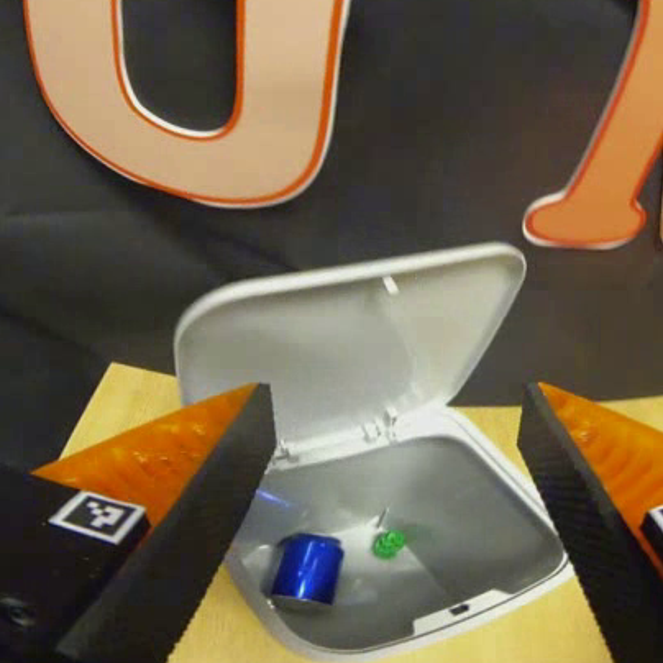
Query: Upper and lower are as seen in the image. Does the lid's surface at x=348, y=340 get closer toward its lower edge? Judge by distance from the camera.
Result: No.
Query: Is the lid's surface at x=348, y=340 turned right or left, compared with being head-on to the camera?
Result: Right.
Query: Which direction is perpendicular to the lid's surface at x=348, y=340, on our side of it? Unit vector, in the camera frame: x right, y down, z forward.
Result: [0.42, 0.73, -0.55]
